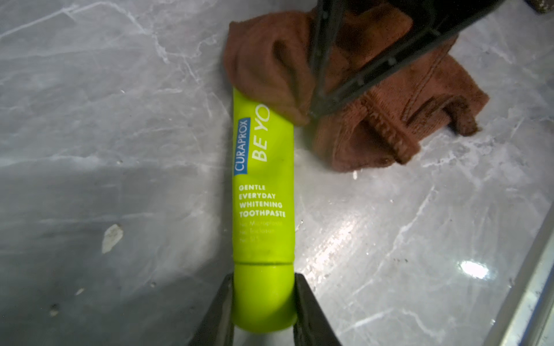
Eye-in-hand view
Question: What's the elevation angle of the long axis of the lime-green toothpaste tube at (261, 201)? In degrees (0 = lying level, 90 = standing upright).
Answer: 2°

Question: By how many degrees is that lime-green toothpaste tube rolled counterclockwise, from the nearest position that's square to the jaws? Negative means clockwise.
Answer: 1

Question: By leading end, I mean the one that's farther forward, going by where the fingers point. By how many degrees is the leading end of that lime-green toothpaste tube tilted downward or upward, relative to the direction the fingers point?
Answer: 48° up

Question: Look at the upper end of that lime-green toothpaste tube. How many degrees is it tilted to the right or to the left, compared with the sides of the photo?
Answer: 1° left

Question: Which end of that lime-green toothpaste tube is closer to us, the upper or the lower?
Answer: lower

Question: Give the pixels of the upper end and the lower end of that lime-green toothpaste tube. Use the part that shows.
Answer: (260, 89) and (263, 332)

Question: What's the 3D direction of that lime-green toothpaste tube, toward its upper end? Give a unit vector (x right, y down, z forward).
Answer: x=-0.03, y=-0.96, z=0.26

